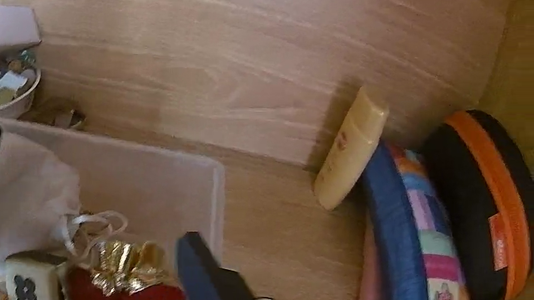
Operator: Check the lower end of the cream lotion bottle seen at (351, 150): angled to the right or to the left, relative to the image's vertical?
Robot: left
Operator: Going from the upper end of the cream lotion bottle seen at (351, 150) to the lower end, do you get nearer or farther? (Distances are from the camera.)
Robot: farther
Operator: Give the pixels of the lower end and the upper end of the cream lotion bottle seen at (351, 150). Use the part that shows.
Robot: (321, 207) and (375, 91)
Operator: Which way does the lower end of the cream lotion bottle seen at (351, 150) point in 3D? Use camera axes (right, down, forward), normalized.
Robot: (-0.30, 0.79, 0.54)
